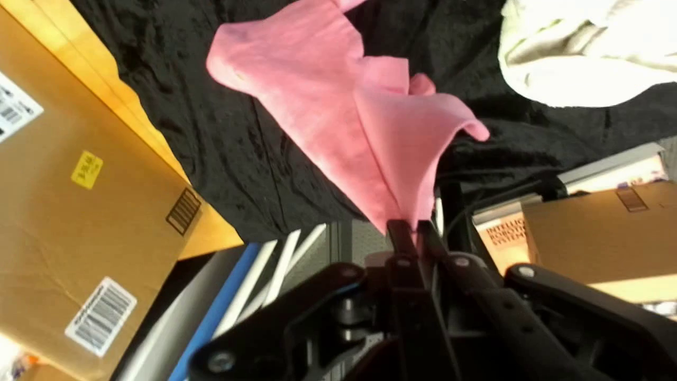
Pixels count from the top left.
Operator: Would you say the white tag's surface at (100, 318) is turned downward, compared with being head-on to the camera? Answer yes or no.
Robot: no
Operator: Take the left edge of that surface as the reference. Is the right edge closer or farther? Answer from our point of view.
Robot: farther
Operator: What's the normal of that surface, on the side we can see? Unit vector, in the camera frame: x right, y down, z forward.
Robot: [0.87, -0.32, -0.37]
